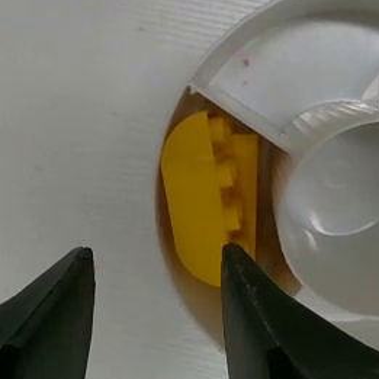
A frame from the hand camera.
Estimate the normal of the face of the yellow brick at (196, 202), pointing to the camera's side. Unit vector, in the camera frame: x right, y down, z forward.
x=-0.07, y=0.18, z=-0.98
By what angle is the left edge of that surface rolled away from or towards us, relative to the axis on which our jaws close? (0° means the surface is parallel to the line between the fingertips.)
Away from us by 5 degrees.
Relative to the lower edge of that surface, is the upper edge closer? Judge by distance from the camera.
Yes.
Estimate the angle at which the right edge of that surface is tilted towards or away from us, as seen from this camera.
Towards us by 3 degrees.
